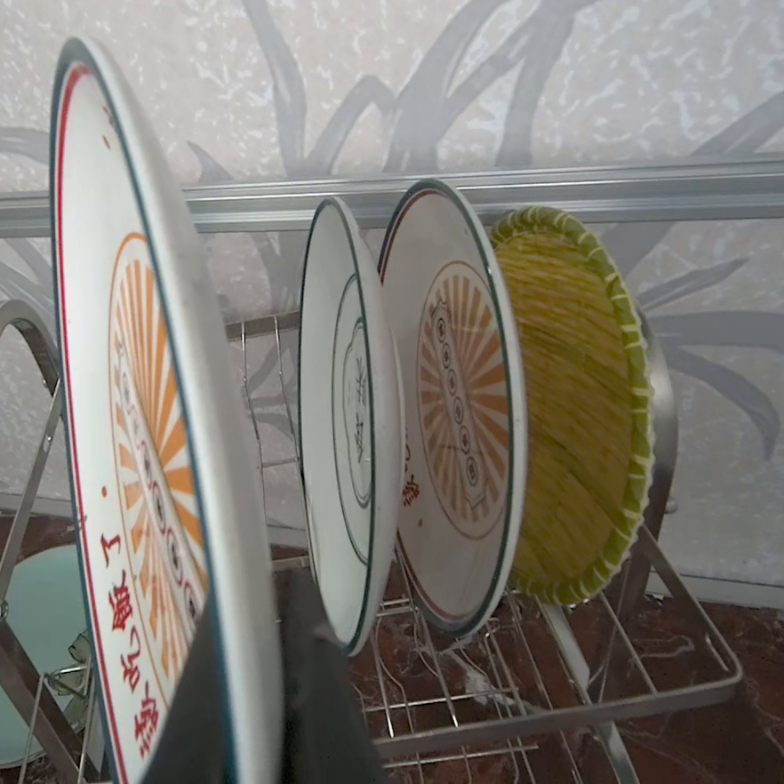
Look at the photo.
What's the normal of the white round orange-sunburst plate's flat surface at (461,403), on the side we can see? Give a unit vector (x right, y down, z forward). x=-0.96, y=0.01, z=-0.28
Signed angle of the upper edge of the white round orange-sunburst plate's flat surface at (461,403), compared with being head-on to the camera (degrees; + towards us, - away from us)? 4
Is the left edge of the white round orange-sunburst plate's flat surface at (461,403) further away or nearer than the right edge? further away
